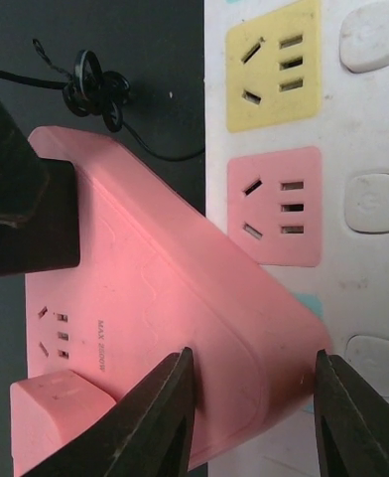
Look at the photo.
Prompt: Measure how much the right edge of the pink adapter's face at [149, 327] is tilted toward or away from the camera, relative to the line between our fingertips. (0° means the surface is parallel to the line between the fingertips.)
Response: Toward by 35 degrees.

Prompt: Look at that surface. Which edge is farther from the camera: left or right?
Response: Left.

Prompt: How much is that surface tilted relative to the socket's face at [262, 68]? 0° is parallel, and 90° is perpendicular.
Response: 1 degree.

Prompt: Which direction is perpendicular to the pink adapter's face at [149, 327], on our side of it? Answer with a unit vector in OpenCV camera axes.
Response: (-0.70, 0.00, -0.71)

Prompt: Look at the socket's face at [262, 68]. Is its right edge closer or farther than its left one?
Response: Closer.

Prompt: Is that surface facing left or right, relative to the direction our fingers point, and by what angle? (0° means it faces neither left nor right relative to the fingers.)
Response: Left by 37 degrees.

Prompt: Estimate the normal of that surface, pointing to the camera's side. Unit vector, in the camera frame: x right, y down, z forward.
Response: (-0.69, 0.01, -0.72)

